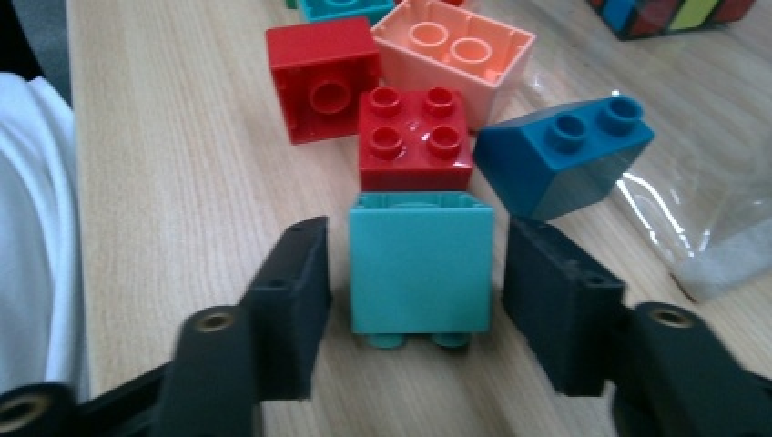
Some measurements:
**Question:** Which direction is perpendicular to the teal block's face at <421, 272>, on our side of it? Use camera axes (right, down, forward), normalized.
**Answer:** x=0.00, y=0.15, z=-0.99

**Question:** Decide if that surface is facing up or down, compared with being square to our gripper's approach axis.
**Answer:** up

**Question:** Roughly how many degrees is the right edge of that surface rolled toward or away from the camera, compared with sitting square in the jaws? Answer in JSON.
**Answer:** {"direction": "toward", "degrees": 1}

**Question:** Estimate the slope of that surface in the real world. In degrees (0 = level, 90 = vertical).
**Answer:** 40°

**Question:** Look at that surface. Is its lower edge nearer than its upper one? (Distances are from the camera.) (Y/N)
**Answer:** N

